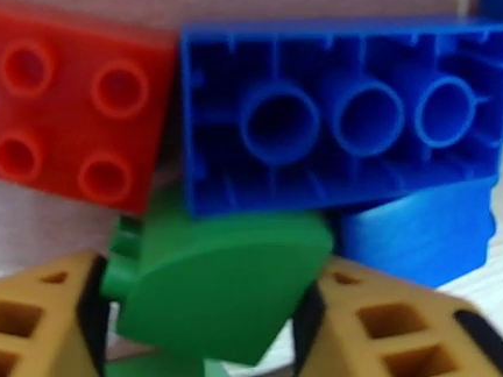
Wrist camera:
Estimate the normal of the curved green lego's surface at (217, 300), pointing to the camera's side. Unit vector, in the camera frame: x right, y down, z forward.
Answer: [0.15, 0.54, -0.83]
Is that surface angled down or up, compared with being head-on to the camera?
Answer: Down
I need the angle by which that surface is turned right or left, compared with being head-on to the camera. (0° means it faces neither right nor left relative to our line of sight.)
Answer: Right by 7°
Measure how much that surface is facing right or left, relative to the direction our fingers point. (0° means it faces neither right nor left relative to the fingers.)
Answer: Right by 2°
